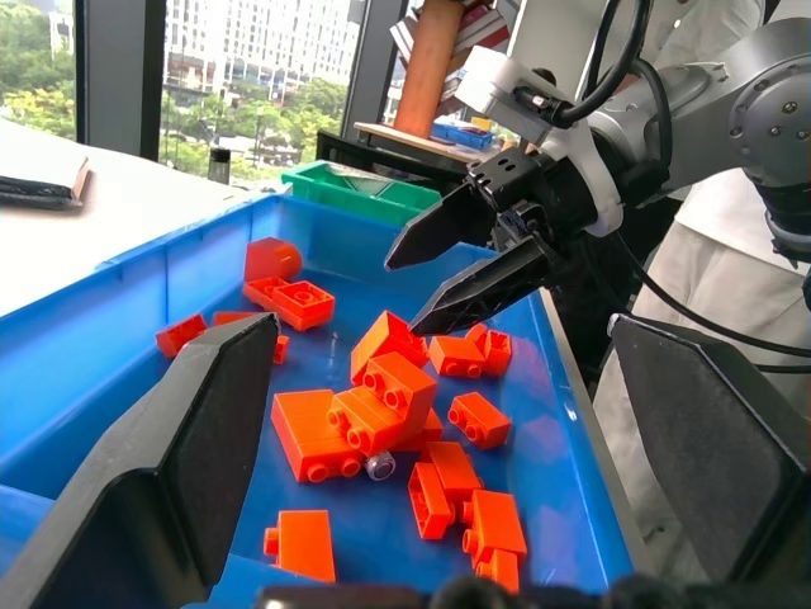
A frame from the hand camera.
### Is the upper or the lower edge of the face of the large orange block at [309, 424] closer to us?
lower

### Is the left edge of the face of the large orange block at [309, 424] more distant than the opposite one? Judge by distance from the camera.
no

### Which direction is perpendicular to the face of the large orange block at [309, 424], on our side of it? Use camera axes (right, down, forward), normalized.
x=0.22, y=-0.89, z=-0.39

